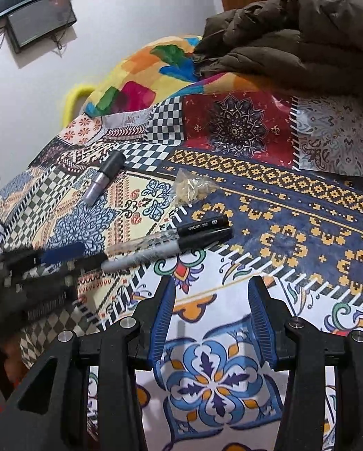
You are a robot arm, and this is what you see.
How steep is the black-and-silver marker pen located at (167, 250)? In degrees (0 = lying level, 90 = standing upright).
0 degrees.

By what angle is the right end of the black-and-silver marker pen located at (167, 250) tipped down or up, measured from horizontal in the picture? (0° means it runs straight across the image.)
17 degrees up.

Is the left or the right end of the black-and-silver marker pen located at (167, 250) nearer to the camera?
The right end.

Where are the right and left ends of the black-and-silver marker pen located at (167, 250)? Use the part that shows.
(232, 229) and (101, 269)

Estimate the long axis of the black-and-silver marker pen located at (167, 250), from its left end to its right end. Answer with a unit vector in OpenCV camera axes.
(0.94, -0.30, -0.17)

